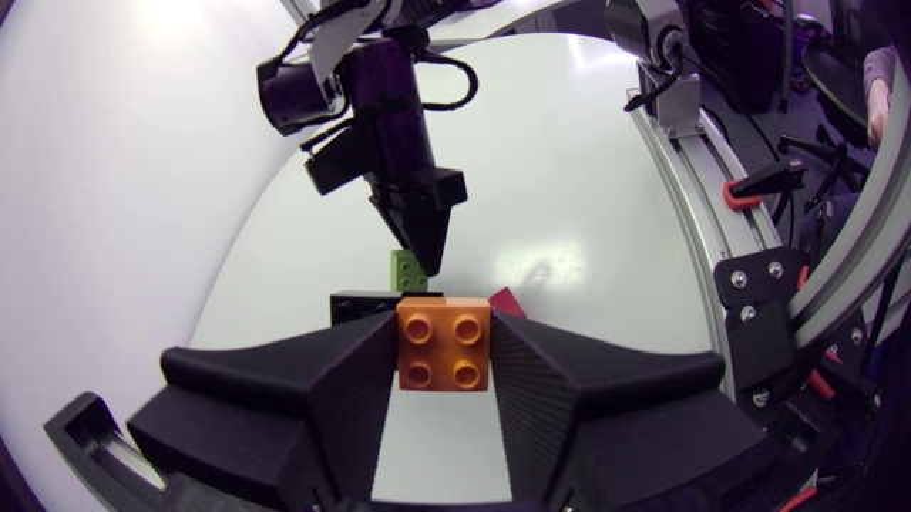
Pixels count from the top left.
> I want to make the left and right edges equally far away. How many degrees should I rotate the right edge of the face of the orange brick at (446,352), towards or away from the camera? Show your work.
Normal (right, down, forward): [-0.01, 0.04, -1.00]
Result: turn it away from the camera by 2°
